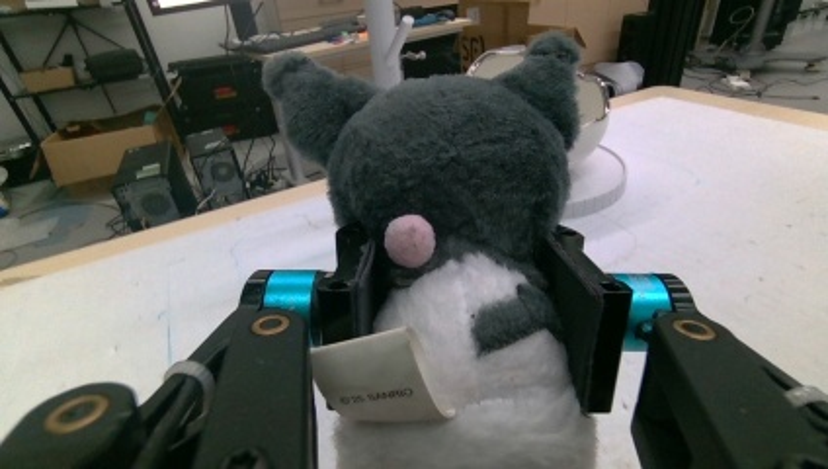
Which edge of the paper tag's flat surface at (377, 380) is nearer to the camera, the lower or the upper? the upper edge
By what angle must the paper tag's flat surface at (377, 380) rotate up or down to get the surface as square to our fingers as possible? turn it up by 4 degrees
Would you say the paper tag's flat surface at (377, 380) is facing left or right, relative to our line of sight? left
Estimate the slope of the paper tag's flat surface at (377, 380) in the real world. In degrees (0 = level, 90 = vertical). 79 degrees
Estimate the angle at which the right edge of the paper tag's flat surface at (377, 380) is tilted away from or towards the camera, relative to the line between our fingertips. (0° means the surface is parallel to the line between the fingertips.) towards the camera by 12 degrees
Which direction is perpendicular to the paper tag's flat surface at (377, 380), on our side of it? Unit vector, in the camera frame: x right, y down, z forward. (-0.20, 0.37, -0.91)
